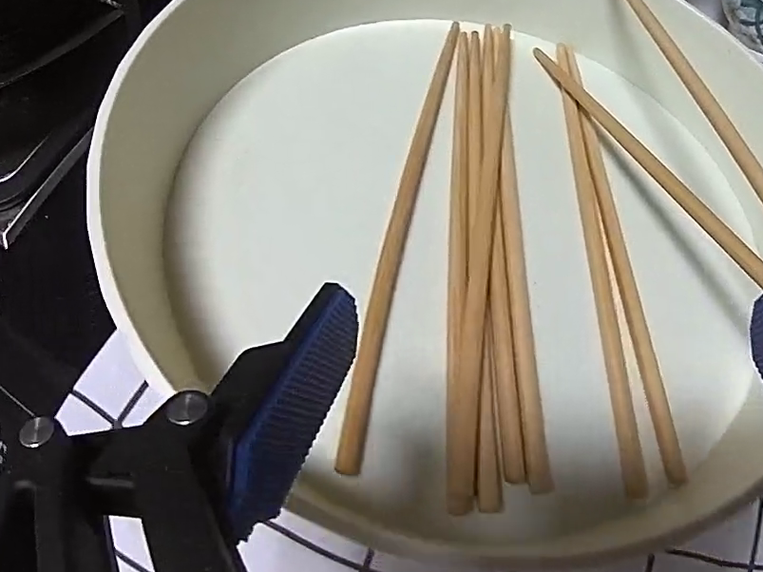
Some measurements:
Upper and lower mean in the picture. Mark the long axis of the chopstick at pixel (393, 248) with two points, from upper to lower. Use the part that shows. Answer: (456, 23) and (345, 474)
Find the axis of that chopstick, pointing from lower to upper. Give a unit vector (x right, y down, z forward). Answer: (0.22, -0.85, 0.48)
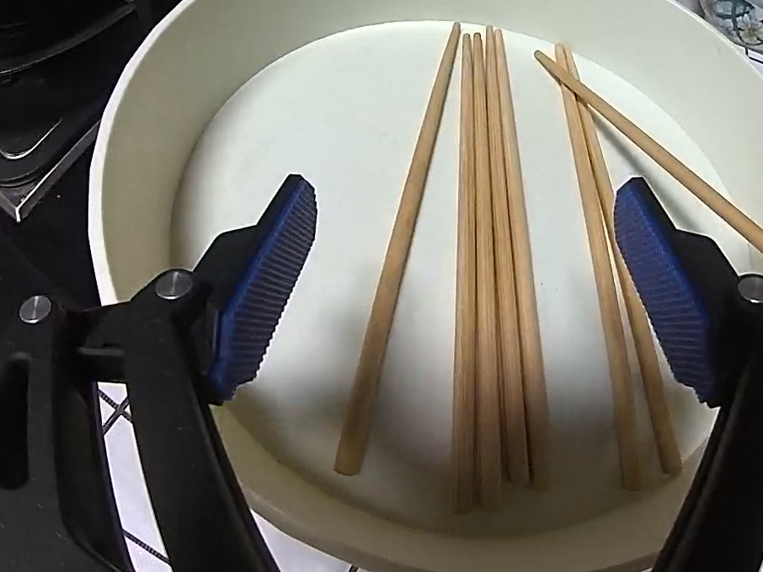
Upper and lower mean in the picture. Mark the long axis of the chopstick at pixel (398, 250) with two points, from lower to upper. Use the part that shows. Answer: (343, 474) and (457, 22)
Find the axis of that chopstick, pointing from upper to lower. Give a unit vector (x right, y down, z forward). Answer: (-0.23, 0.89, -0.40)
